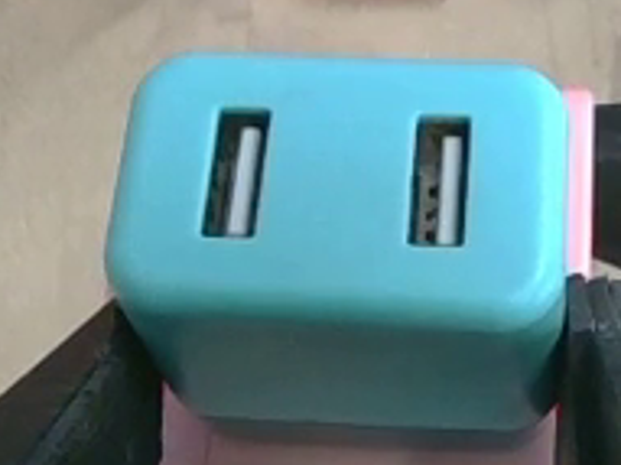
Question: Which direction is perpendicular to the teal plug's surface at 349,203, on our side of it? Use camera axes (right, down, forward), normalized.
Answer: [-0.09, -0.30, -0.95]

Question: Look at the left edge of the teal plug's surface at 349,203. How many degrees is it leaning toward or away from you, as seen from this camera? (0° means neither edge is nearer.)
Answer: 4° away from me

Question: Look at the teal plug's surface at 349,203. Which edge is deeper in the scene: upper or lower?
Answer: the upper edge

